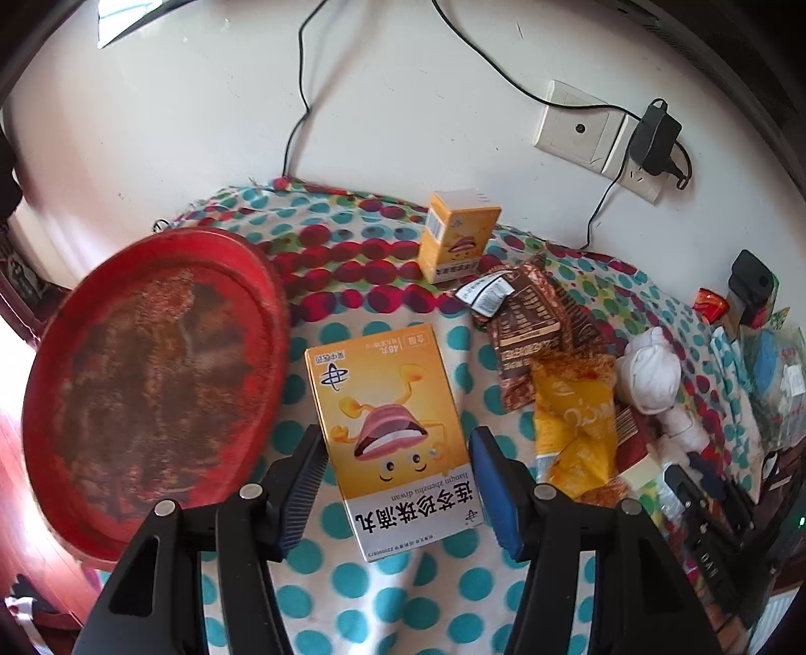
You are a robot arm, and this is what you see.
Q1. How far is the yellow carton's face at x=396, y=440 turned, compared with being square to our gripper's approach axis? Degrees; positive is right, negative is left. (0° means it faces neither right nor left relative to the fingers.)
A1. 7

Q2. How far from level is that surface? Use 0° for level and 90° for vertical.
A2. 17°

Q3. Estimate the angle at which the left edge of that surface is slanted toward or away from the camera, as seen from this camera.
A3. 7° toward

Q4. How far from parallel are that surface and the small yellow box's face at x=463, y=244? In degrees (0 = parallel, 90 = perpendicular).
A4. 78°

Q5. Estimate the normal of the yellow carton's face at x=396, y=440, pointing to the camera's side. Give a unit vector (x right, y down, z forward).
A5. x=0.13, y=-0.32, z=-0.94

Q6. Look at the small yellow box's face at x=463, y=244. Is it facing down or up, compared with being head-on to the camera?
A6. down

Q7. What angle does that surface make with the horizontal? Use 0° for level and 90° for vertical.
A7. 86°

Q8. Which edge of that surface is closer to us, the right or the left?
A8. left

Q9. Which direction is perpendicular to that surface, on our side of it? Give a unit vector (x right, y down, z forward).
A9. x=0.38, y=0.81, z=-0.45

